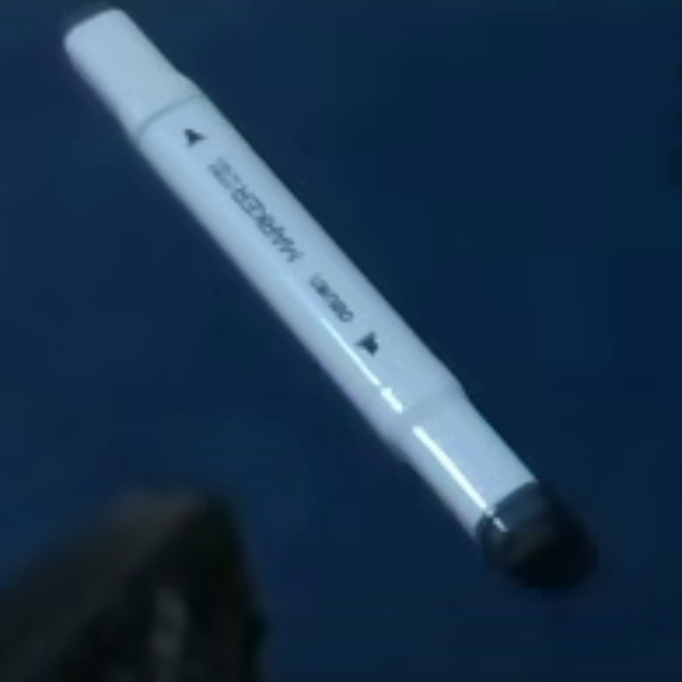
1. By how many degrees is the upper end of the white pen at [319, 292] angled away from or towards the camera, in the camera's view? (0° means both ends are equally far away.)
away by 35 deg
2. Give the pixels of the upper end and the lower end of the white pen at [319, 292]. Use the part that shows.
[78, 21] and [547, 551]
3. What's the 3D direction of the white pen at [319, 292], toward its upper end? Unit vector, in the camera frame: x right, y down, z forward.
(-0.54, -0.64, 0.55)
